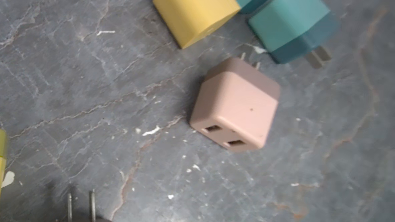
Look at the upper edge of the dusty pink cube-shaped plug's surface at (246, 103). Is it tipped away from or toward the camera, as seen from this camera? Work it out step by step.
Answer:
Normal (right, down, forward): [0.60, -0.22, -0.77]
Result: Away from the camera
